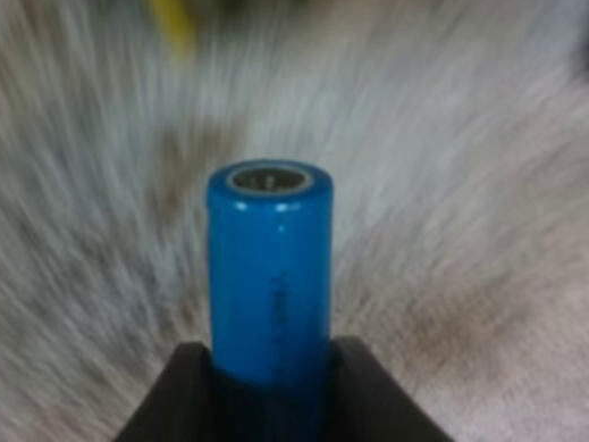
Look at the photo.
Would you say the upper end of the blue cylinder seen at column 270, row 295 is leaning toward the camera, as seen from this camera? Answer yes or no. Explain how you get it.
Ends: upper column 270, row 160; lower column 270, row 441
Axis, lower to upper (right, down, forward): (0.01, -0.95, -0.32)
Result: yes
